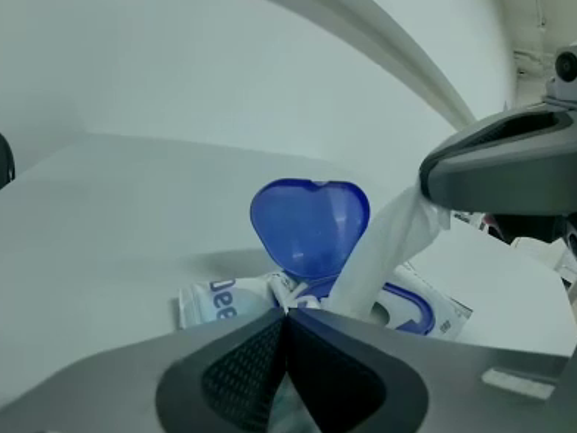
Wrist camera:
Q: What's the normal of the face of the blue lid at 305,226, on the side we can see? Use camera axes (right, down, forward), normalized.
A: (0.35, 0.06, -0.94)
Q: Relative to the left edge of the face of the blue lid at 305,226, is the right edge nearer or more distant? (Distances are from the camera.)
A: more distant
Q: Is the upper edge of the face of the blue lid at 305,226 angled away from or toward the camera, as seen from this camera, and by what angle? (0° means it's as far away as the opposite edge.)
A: toward the camera by 7 degrees
